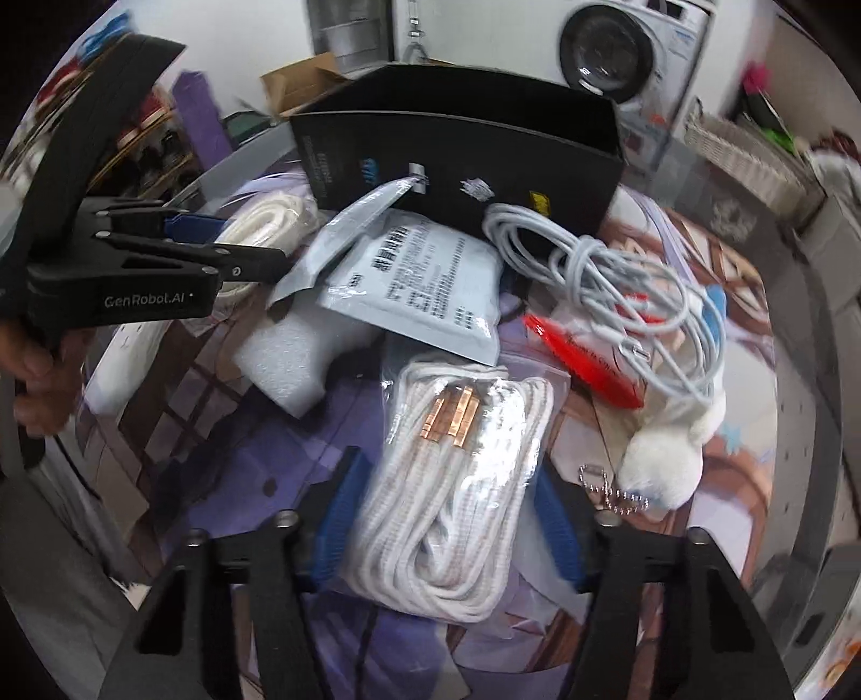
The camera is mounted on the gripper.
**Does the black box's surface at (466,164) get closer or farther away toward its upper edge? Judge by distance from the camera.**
Closer

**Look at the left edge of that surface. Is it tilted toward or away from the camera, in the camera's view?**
Away

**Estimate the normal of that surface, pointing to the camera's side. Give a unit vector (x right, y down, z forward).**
(-0.44, 0.79, -0.43)

